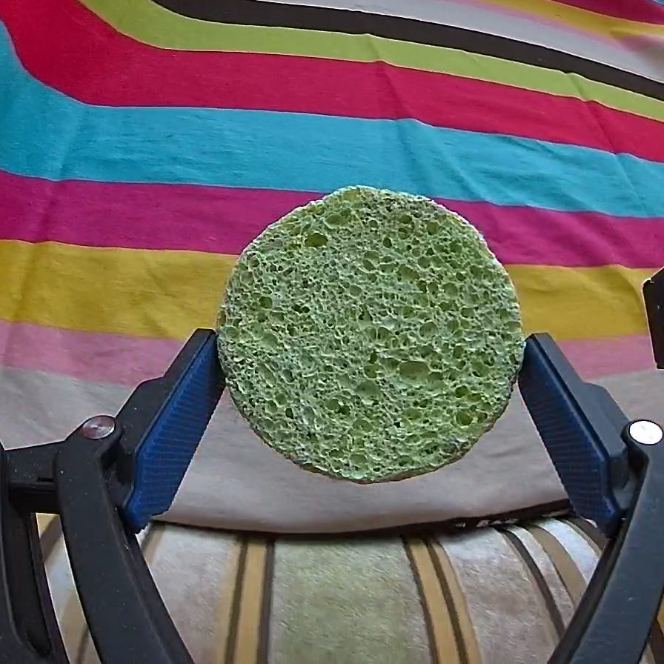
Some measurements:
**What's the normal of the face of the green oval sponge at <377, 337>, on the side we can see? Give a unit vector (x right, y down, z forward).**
(-0.04, -0.22, -0.97)

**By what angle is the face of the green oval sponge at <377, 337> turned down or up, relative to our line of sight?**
12° up.

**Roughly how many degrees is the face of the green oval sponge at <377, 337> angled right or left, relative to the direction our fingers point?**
2° right.

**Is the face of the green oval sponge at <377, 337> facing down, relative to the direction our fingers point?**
No.

